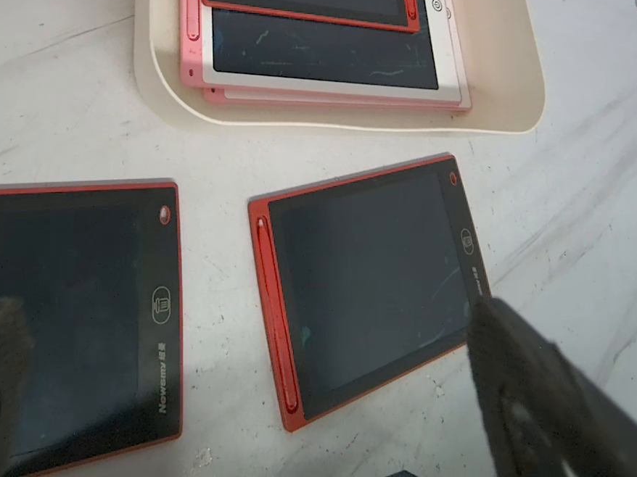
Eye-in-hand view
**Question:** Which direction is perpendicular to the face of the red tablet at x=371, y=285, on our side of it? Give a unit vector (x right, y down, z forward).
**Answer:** [0.58, 0.01, -0.81]

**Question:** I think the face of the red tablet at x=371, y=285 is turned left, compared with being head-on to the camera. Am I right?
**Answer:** No.

